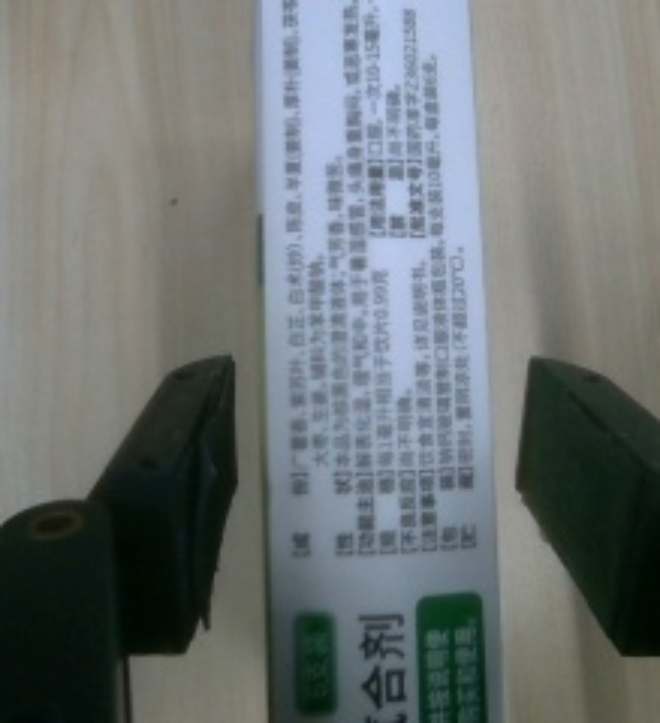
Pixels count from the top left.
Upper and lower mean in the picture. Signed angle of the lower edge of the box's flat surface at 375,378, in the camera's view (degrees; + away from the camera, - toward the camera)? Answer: -2
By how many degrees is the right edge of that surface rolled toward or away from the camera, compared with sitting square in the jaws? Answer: away by 3 degrees
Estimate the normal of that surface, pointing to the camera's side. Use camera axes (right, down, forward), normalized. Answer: (0.07, -0.06, -1.00)
